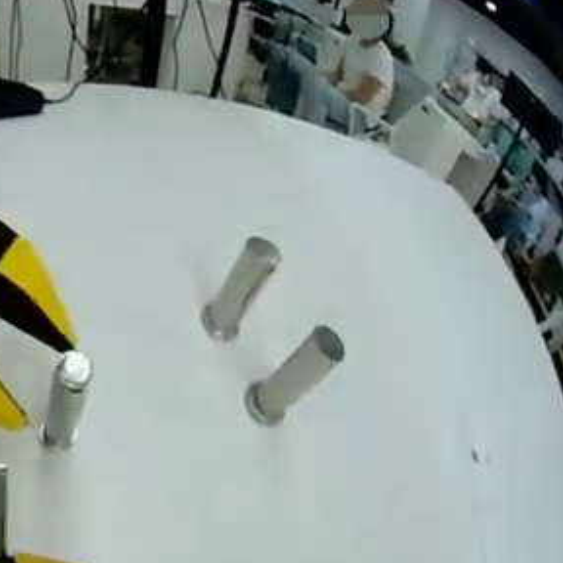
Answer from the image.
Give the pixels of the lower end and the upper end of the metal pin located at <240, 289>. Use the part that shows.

<210, 336> and <268, 241>

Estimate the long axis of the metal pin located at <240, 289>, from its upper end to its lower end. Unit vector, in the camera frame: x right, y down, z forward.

[-0.49, 0.66, 0.57]

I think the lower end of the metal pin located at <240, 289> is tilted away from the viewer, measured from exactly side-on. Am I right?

yes

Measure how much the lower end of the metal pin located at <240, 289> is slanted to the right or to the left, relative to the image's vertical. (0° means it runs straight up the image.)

31° to the left

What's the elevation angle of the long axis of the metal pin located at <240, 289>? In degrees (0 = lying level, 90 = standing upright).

89°

